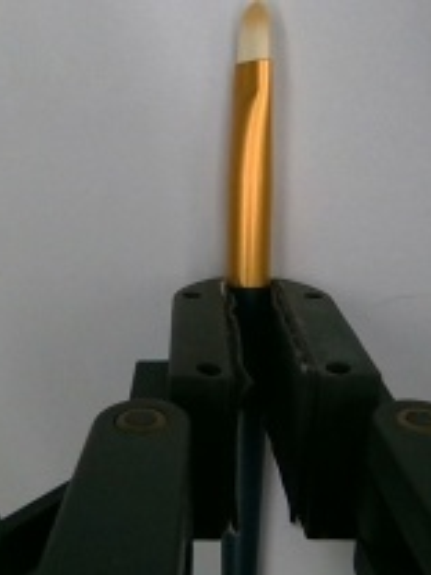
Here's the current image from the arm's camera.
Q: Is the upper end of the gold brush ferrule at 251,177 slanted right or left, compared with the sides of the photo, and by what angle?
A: 1 deg right.
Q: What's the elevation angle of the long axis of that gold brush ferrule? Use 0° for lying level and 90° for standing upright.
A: 1 deg.
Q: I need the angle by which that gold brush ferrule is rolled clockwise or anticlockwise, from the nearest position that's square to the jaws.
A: 0 deg.
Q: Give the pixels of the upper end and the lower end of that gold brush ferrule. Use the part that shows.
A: 254,59 and 249,286
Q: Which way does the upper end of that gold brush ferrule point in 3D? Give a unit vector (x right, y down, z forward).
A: x=0.01, y=-0.99, z=-0.15
